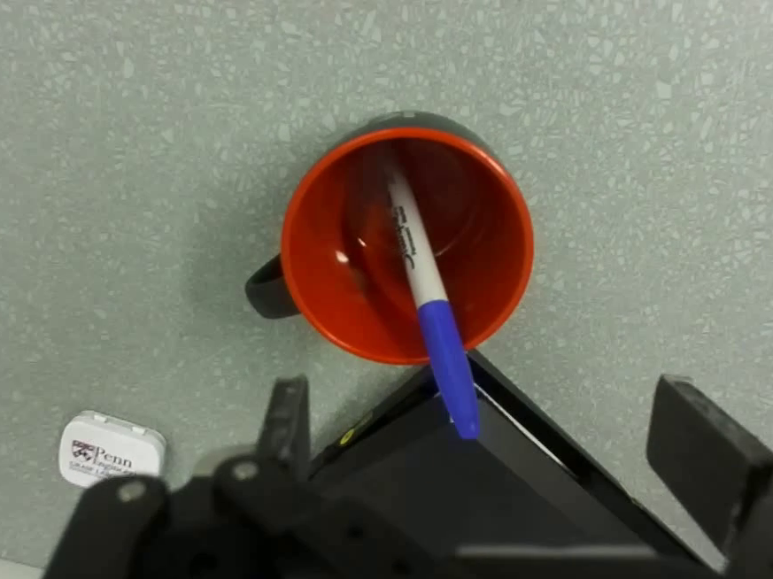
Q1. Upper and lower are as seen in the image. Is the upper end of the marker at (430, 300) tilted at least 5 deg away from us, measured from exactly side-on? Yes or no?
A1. yes

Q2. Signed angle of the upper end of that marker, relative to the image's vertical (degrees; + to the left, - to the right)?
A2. 16

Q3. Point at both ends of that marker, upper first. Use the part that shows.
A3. (390, 161) and (471, 439)

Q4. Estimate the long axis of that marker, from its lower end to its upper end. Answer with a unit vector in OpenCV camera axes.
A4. (-0.22, -0.85, 0.48)

